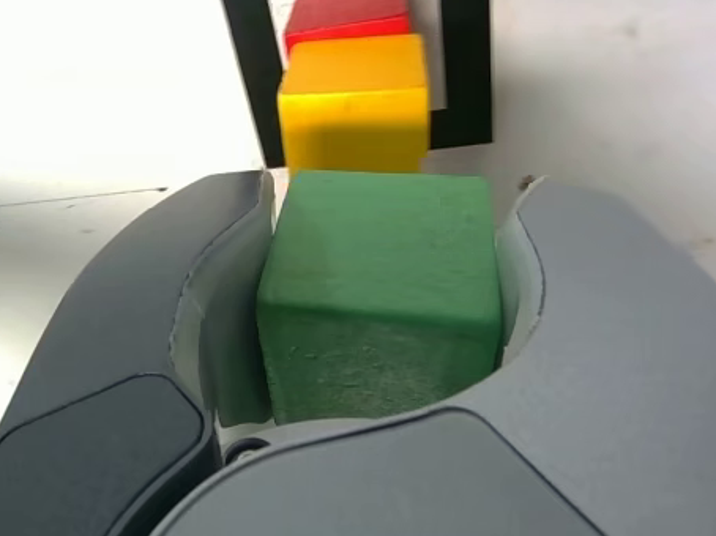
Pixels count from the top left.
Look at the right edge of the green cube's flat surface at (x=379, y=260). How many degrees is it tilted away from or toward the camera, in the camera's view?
Toward by 1°.

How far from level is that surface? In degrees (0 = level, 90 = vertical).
84°.

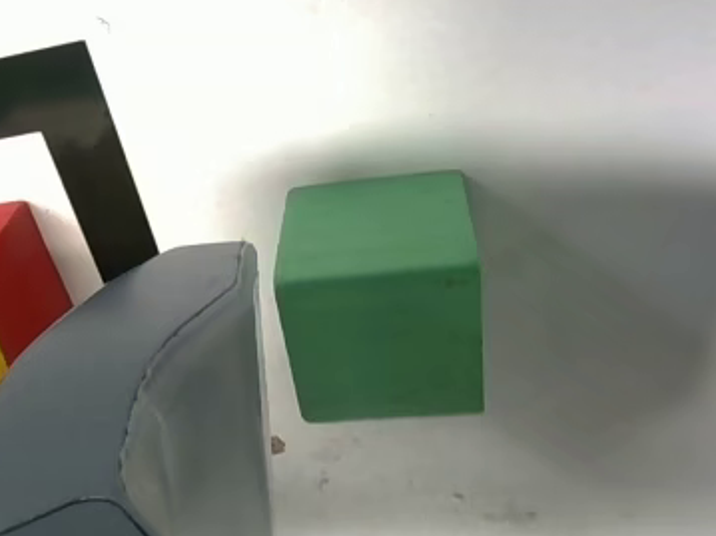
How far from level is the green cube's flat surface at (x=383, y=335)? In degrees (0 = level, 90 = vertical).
1°.

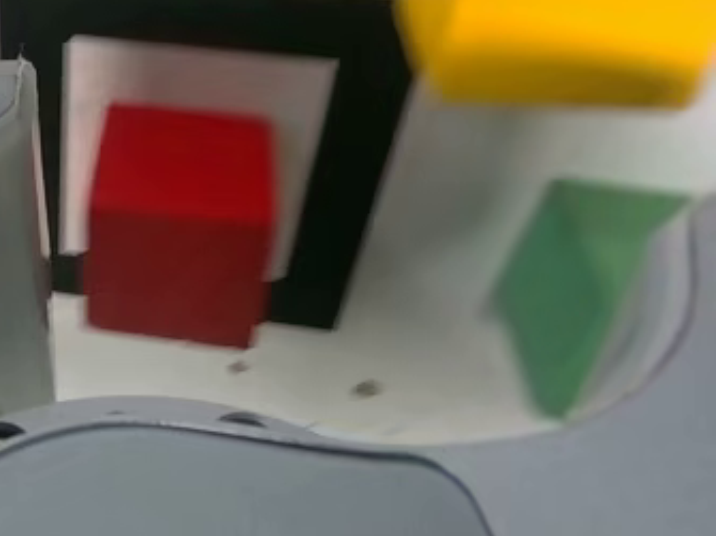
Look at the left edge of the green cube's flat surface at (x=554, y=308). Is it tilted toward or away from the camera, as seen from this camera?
Away.

